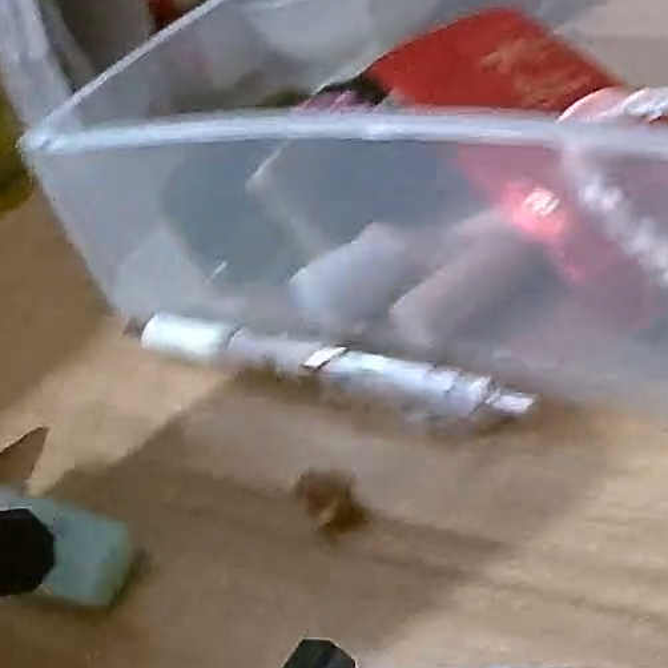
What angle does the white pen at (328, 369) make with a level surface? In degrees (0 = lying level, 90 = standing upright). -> 1°
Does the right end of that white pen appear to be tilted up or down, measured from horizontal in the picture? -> Down
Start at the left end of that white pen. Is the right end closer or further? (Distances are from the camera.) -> Closer
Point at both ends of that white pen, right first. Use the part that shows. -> (531, 415) and (126, 323)
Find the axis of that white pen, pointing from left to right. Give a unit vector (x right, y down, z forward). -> (0.78, 0.16, -0.61)
